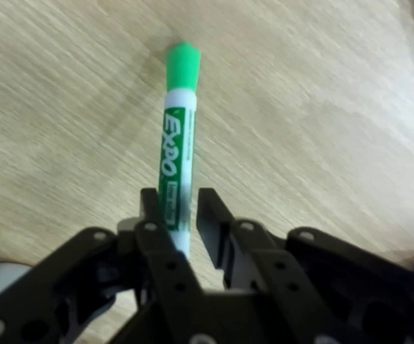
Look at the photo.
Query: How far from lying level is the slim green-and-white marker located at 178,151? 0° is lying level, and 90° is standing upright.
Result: 34 degrees
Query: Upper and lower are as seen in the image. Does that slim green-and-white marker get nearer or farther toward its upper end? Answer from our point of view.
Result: Farther
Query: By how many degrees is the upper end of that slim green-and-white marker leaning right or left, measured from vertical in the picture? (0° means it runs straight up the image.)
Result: 3 degrees right
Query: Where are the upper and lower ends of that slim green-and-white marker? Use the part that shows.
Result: 184,42 and 172,256
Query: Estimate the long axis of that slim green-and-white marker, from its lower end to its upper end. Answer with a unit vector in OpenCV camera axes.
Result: (0.04, -0.99, 0.12)
